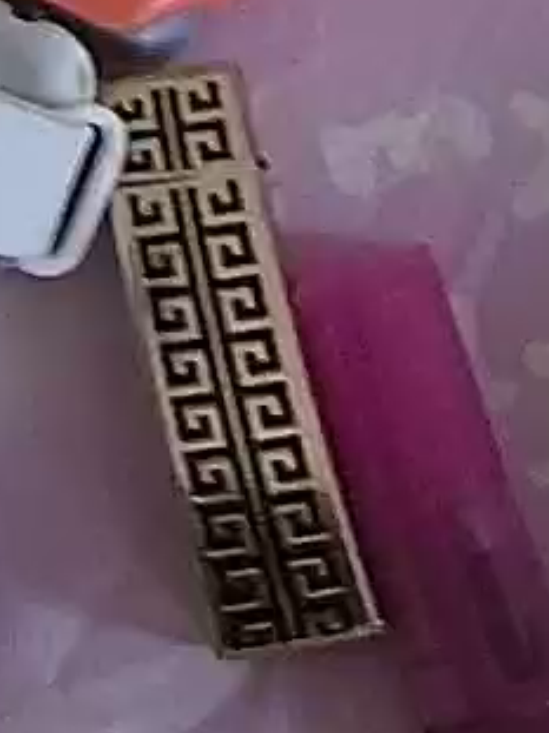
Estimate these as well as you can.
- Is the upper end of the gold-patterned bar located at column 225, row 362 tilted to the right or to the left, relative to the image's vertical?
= left
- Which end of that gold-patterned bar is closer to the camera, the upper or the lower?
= lower
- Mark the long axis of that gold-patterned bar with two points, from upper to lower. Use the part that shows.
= column 166, row 63 and column 300, row 652
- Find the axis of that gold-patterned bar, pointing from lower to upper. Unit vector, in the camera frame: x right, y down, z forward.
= x=-0.19, y=-0.97, z=0.13
